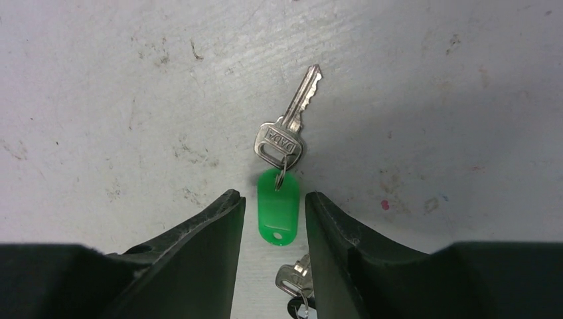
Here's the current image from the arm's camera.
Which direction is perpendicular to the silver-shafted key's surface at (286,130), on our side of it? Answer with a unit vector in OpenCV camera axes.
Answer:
[-0.32, 0.35, -0.88]
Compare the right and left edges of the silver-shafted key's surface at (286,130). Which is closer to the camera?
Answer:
Right.
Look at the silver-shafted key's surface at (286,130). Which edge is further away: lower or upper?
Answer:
Lower.
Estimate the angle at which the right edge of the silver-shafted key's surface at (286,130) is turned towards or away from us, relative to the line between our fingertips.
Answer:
19 degrees towards.
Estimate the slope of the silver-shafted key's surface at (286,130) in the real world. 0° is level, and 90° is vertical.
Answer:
2 degrees.
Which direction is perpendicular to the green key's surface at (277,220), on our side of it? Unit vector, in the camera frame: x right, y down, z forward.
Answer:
[-0.29, 0.46, -0.84]
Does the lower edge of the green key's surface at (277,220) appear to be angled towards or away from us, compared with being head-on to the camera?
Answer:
Away.
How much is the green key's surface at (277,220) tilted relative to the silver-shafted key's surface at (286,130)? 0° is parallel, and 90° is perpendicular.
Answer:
7 degrees.
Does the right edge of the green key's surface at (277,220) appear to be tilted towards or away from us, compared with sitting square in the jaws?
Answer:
Towards.
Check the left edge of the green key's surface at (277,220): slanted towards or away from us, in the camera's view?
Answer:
Away.
